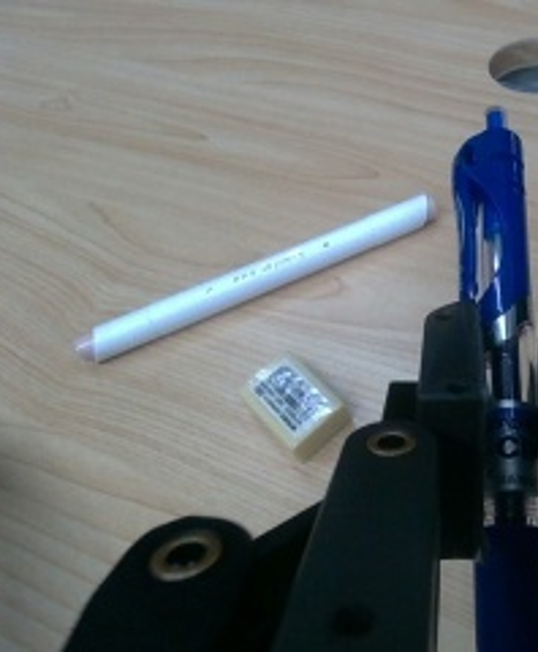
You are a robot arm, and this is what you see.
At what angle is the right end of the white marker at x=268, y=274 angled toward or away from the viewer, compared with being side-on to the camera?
3° toward.
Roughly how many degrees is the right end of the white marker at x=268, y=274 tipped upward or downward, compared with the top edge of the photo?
22° up.
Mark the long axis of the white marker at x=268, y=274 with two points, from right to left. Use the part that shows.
x=434, y=206 and x=77, y=352
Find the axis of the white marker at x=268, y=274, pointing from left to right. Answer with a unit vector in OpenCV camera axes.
[0.91, -0.40, -0.09]
